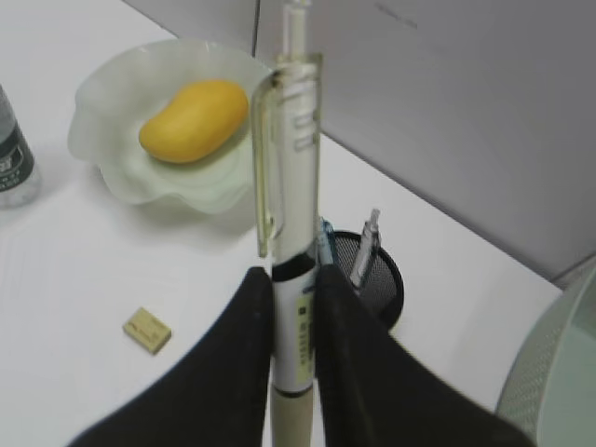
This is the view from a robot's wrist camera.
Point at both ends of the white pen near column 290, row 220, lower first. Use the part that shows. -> column 293, row 446 and column 287, row 1
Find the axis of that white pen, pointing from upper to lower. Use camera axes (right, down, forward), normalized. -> [0.01, 0.96, 0.29]
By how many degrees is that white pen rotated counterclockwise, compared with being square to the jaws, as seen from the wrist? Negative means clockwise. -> 1
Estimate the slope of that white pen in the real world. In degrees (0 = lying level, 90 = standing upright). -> 48 degrees
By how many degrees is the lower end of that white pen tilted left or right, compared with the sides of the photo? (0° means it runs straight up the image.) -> 1 degree right
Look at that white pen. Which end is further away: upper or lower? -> lower
